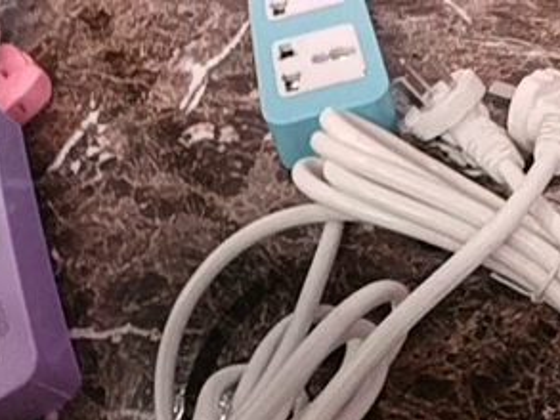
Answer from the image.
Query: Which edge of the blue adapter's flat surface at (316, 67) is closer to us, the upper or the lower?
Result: The lower edge.
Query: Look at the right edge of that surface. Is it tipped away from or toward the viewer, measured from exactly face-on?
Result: Toward the viewer.
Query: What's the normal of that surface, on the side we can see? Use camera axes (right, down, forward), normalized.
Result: (-0.29, -0.54, -0.79)
